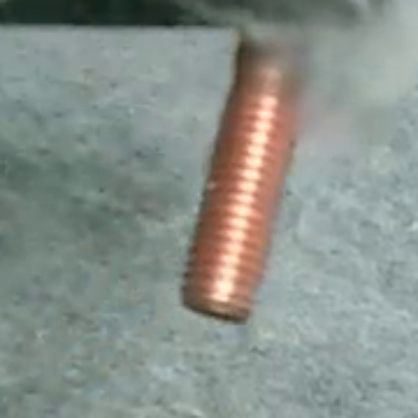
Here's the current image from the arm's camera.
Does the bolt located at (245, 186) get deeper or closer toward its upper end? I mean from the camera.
deeper
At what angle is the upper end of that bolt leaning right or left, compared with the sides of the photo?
14 degrees right
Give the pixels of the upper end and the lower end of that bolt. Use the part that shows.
(278, 49) and (213, 317)
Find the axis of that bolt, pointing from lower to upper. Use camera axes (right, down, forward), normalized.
(0.25, -0.93, 0.25)
